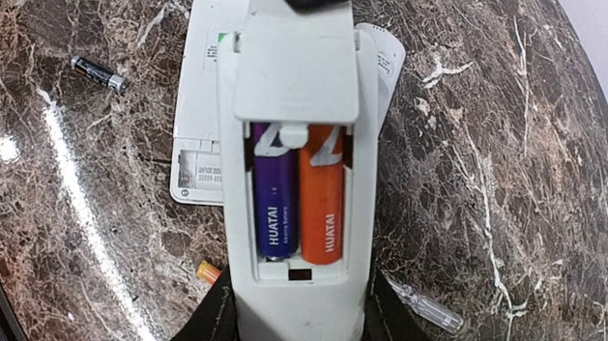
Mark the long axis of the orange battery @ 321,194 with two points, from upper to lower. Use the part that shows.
320,125 and 322,264
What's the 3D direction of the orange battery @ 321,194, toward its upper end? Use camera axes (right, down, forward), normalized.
x=-0.02, y=-0.97, z=-0.23
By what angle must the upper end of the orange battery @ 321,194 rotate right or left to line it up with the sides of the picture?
turn it 1° right
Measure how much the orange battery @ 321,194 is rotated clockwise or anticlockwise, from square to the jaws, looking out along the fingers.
1° anticlockwise
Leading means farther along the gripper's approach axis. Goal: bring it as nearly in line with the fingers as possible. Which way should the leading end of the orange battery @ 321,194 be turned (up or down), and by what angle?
turn it 67° down
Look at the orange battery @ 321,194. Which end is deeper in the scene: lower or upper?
the lower end
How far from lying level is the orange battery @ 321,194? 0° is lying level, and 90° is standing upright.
18°
